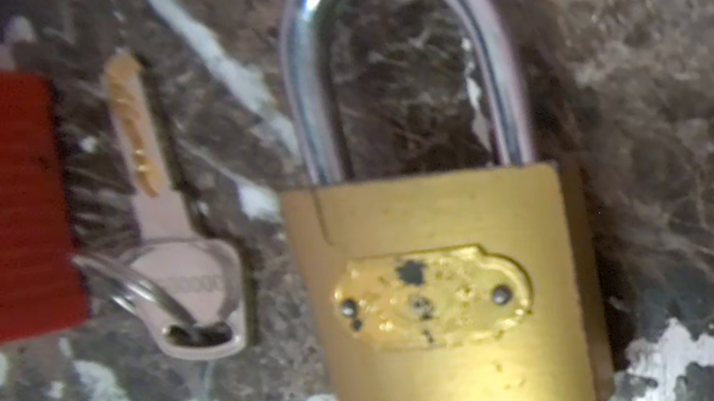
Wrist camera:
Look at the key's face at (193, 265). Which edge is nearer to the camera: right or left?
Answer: the right edge
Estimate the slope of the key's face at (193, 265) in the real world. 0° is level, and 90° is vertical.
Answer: 4°
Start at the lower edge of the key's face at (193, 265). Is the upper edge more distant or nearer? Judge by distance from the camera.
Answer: nearer
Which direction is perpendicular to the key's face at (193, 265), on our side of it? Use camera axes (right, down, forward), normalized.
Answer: (-0.61, 0.09, -0.79)
